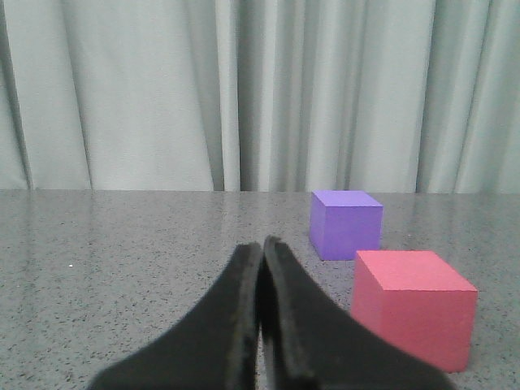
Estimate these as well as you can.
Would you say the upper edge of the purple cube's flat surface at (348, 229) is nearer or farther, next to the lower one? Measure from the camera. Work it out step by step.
Normal (right, down, forward): [0.09, 0.29, -0.95]
Result: Nearer
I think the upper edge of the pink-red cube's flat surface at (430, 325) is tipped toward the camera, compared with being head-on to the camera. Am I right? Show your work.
Normal (right, down, forward): [0.04, 0.26, -0.96]
Result: Yes
